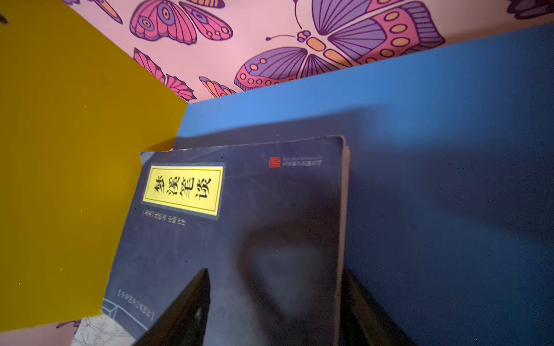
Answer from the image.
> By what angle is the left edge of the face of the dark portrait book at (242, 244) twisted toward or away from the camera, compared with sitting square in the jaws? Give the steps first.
Normal (right, down, forward): x=-0.47, y=-0.24, z=-0.85
Line between the fingertips: x=1.00, y=0.00, z=0.04
Result: away by 30 degrees
